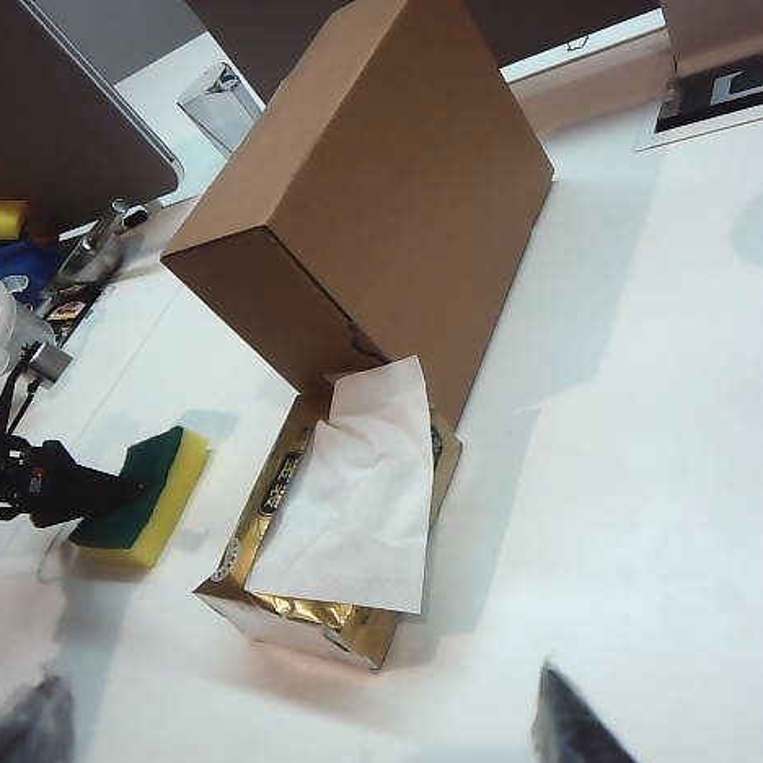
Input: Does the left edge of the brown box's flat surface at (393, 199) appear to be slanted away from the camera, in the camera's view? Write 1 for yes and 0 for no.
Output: 0
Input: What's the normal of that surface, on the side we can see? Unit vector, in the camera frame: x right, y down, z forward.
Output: (0.74, -0.06, -0.67)
